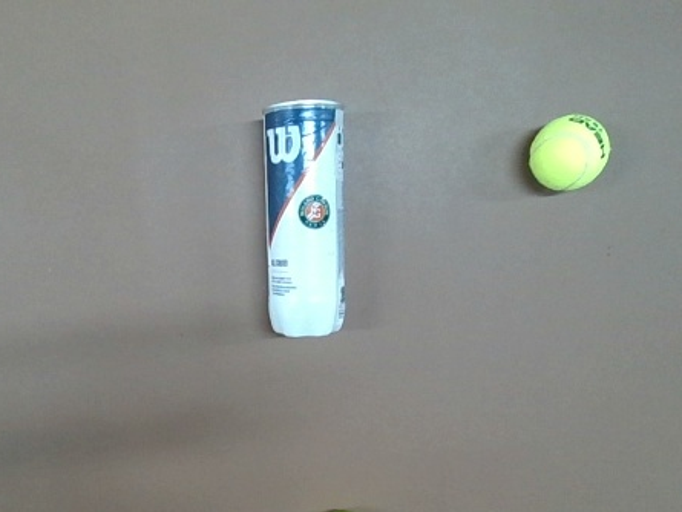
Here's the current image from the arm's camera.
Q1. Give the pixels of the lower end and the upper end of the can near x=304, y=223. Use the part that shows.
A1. x=303, y=336 and x=305, y=100

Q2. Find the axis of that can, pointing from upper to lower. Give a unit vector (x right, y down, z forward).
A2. (-0.01, 1.00, 0.06)

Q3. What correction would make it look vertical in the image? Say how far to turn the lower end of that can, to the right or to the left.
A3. 0°

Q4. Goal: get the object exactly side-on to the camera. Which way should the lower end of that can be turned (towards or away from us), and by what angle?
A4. turn it 1° towards us

